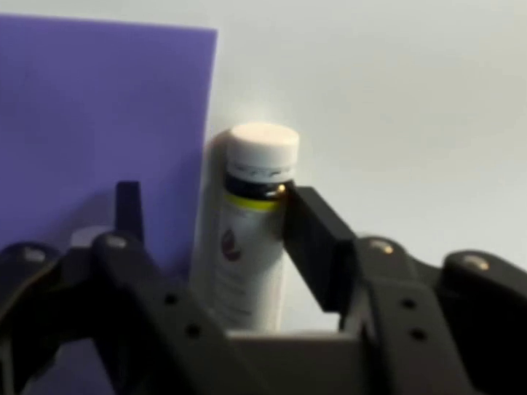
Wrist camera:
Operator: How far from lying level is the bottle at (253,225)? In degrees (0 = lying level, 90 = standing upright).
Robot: 4 degrees
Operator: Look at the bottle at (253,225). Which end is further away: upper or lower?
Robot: lower
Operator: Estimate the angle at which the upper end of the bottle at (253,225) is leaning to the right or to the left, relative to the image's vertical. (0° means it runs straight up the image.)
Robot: right by 3 degrees
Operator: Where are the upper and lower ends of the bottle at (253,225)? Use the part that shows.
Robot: (259,122) and (248,332)
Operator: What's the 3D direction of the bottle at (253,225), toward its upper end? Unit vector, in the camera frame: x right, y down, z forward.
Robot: [0.06, -0.93, -0.35]
